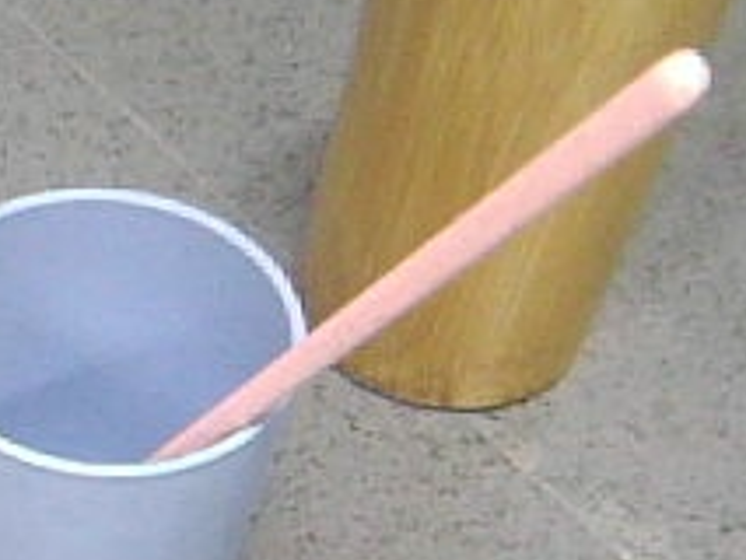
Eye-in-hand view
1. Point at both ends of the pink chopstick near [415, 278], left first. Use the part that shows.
[161, 469] and [705, 60]
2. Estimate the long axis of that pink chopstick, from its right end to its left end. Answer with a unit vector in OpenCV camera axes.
(-0.59, 0.44, 0.68)
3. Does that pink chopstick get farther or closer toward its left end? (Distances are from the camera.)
farther
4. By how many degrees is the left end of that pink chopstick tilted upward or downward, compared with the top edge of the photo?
down by 37 deg
